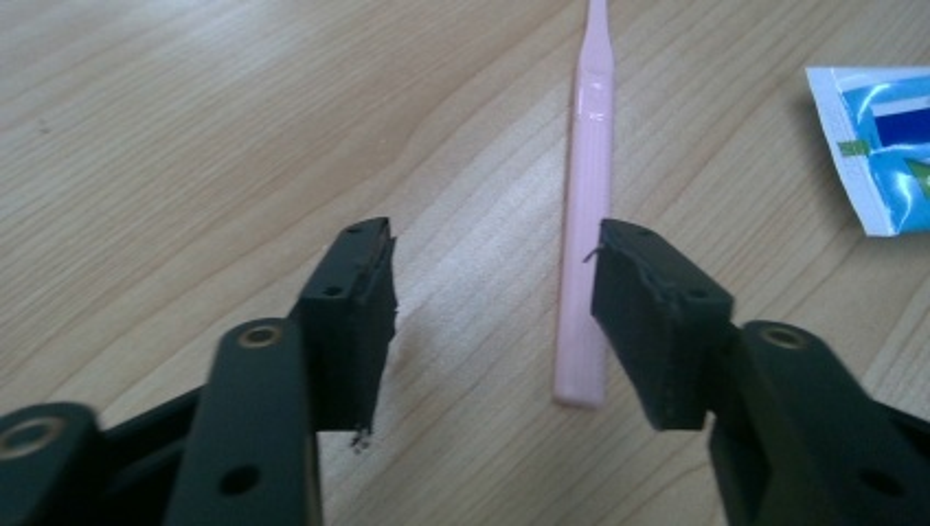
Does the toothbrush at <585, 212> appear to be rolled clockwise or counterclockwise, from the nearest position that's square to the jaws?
clockwise
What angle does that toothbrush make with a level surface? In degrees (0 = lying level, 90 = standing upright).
3°
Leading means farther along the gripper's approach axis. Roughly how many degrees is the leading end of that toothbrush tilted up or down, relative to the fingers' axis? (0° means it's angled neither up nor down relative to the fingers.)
55° up
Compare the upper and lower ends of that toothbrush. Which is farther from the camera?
the upper end
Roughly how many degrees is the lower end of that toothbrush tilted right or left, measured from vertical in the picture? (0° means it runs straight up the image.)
4° left
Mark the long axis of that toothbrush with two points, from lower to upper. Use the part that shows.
<571, 405> and <601, 0>
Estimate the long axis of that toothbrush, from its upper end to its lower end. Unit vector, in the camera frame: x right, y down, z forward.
x=-0.14, y=0.94, z=-0.30
